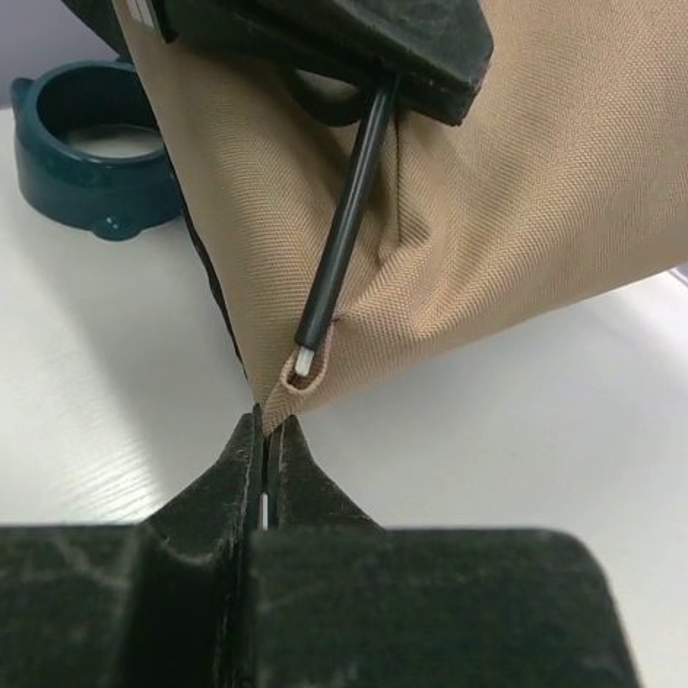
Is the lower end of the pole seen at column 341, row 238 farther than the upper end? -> nope
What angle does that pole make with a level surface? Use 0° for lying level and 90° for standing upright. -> 33 deg
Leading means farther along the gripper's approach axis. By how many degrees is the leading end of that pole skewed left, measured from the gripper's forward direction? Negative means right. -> -20
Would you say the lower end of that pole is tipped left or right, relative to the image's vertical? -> left
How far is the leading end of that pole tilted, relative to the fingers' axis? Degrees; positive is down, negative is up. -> -33
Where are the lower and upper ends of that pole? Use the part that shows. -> column 299, row 376 and column 386, row 86
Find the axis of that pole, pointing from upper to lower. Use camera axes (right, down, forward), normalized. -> x=-0.28, y=0.95, z=-0.16
